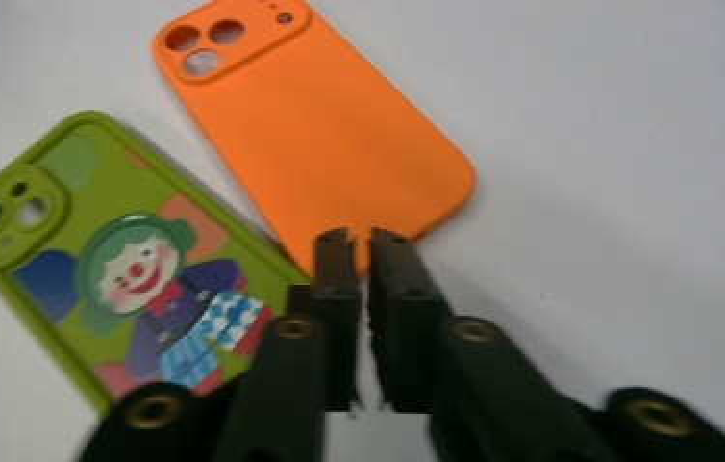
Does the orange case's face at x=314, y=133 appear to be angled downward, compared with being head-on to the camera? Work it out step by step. Normal (right, down, forward): x=-0.01, y=-0.38, z=-0.93
Result: No.
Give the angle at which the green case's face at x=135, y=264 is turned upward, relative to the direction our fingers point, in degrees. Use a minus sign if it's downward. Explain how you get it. Normal (right, down, forward): x=-0.02, y=-0.39, z=-0.92
Fingers: x=-0.11, y=-0.31, z=0.95
Result: 41
